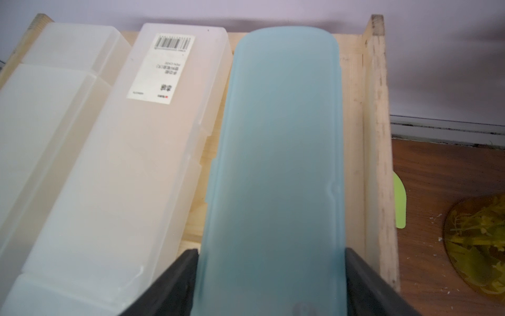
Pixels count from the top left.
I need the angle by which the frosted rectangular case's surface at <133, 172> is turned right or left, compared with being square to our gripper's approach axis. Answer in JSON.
{"direction": "none", "degrees": 0}
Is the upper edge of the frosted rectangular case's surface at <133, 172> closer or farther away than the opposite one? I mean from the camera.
Farther away
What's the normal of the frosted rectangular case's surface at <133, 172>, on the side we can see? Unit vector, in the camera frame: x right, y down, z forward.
x=-0.05, y=-0.32, z=-0.94
